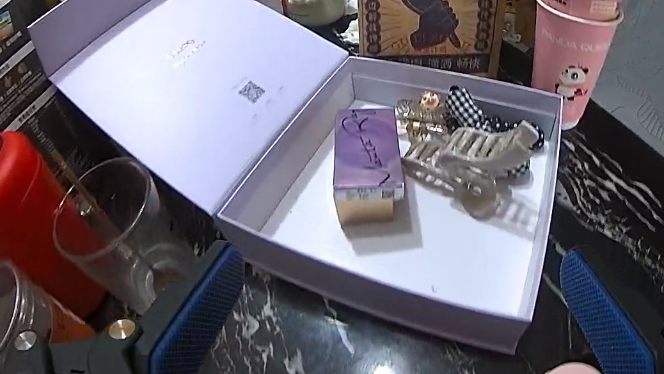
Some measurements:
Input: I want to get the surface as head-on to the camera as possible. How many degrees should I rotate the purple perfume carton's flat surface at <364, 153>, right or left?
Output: Turn it 1 deg right
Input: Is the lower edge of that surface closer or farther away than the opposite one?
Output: Closer
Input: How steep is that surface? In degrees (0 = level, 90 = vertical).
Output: 5 deg
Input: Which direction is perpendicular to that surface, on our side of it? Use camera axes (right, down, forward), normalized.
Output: (-0.07, -0.64, -0.77)
